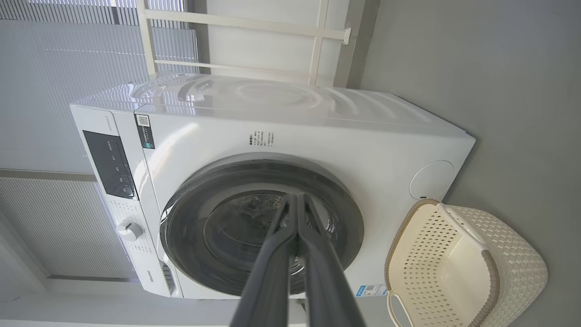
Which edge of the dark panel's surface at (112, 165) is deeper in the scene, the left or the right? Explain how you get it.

Normal (right, down, forward): (-0.09, 0.47, -0.88)
Result: the left edge

